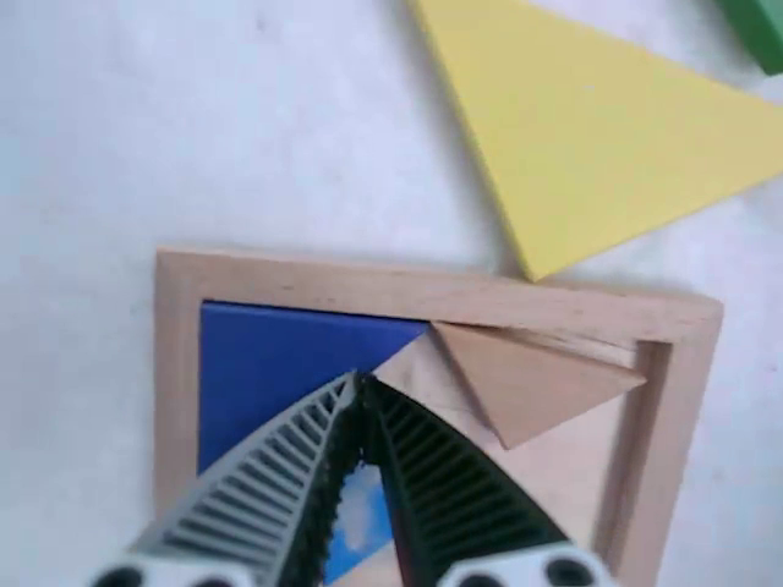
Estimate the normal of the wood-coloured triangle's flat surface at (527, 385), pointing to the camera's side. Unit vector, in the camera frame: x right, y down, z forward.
[0.05, 0.29, -0.96]
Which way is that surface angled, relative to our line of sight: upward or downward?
Downward.
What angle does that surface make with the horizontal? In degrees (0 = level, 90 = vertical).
3 degrees.
